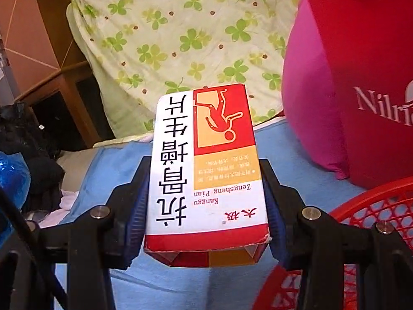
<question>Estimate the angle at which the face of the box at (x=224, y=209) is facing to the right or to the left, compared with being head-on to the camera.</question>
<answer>left by 5°</answer>
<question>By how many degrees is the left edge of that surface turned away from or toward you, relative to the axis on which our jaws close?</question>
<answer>away by 9°</answer>
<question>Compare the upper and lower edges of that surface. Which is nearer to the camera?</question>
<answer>lower</answer>
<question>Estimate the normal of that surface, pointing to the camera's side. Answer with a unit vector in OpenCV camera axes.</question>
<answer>x=-0.14, y=-0.39, z=-0.91</answer>
